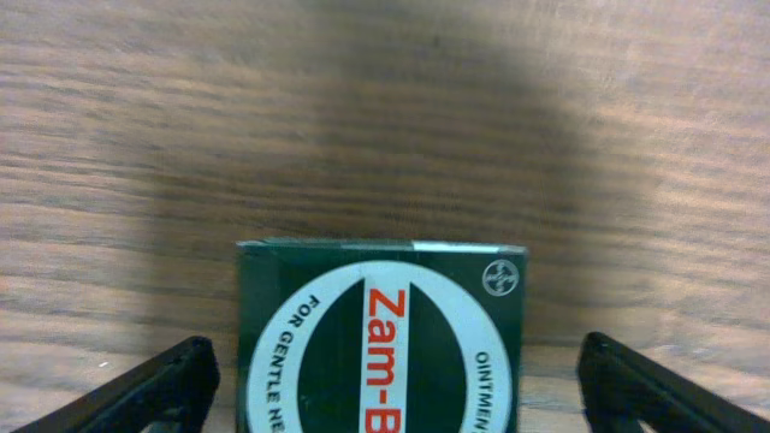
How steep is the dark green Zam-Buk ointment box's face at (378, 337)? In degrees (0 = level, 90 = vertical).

1°

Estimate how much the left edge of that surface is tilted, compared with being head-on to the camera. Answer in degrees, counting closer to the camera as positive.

3

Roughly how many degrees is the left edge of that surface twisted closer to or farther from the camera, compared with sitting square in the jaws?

Closer by 4°

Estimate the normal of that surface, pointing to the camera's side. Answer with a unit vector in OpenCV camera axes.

[0.06, -0.04, -1.00]

